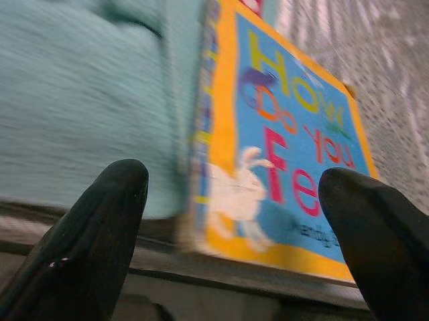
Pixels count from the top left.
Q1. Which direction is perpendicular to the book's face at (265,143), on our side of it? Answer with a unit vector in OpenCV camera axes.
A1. x=0.57, y=-0.37, z=-0.73

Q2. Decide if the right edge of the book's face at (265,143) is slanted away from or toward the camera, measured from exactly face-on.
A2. away from the camera

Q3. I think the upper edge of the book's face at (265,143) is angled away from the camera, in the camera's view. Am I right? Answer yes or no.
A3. yes

